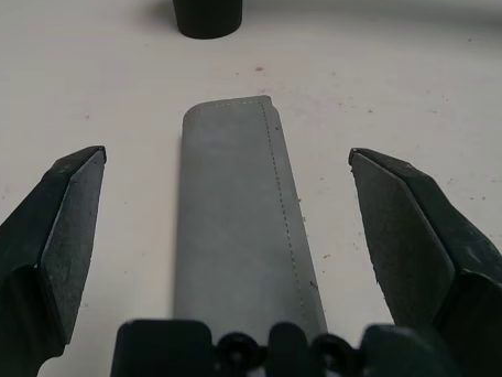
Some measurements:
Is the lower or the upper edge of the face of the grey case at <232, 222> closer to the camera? The lower edge.
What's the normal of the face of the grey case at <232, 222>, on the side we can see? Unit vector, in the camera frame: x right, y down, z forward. (-0.03, -0.65, -0.76)
